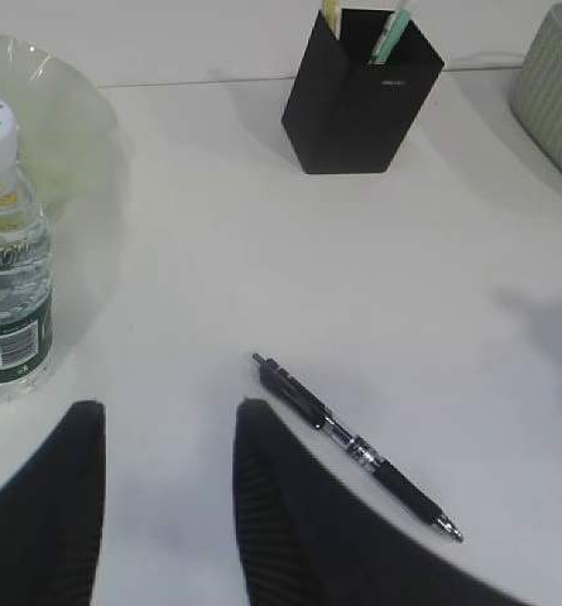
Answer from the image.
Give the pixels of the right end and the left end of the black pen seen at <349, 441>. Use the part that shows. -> <462, 541> and <252, 356>
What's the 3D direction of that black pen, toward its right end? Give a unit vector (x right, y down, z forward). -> [0.75, 0.63, -0.21]
